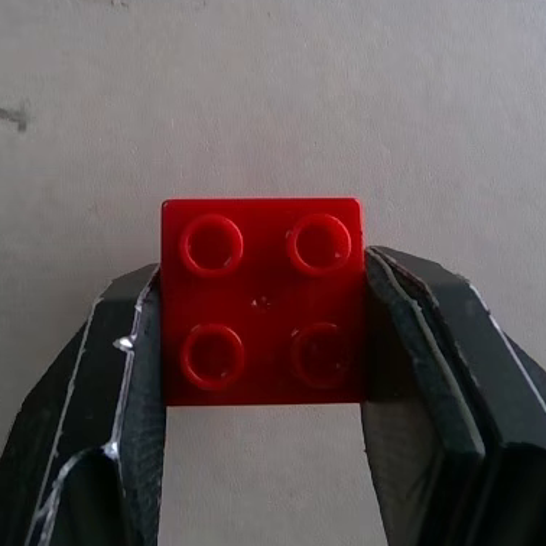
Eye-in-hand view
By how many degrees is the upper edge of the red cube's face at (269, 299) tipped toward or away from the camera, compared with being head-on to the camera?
9° toward.

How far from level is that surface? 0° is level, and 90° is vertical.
15°.

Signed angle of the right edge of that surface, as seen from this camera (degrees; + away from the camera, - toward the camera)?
5

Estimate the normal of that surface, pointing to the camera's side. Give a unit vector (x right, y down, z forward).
(0.09, 0.10, -0.99)

